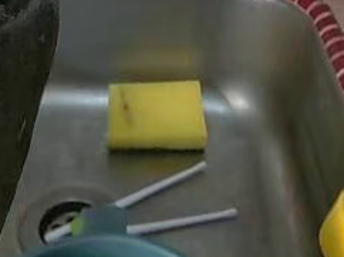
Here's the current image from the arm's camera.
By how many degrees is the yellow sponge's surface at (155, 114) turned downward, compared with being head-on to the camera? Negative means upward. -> -33
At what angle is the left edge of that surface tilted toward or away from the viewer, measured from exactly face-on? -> 3 degrees toward
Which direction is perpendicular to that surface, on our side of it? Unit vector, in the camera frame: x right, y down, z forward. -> (0.07, -0.53, -0.84)
